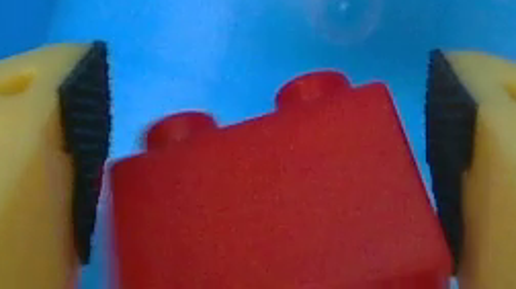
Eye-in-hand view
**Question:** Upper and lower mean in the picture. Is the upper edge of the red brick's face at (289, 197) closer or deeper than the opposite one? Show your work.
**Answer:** Normal (right, down, forward): x=-0.18, y=-0.27, z=-0.95
Result: deeper

